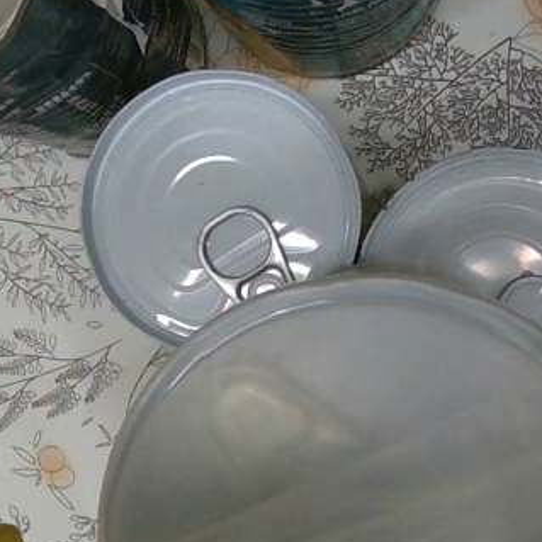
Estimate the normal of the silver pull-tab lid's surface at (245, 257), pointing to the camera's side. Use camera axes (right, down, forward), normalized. [-0.20, 0.02, -0.98]
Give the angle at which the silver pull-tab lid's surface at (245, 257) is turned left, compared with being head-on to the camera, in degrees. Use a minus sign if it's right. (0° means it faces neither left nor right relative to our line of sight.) 14
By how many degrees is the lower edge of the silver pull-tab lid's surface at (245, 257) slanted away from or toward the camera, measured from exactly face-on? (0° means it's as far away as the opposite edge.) 0 degrees
